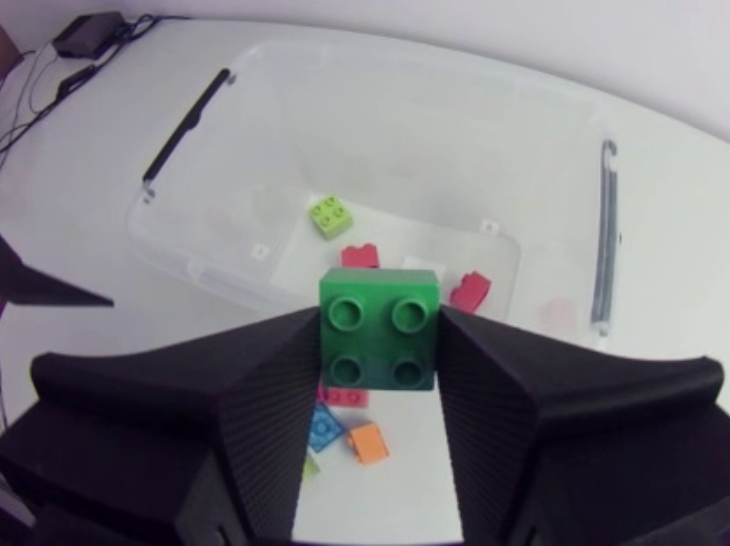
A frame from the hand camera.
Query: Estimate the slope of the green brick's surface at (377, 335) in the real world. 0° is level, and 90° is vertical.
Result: 34 degrees
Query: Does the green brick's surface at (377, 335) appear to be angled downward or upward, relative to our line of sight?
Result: down
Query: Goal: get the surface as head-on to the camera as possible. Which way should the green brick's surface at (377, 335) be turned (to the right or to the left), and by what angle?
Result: turn it right by 2 degrees
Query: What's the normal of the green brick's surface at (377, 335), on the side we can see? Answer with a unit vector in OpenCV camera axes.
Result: (-0.07, 0.22, -0.97)
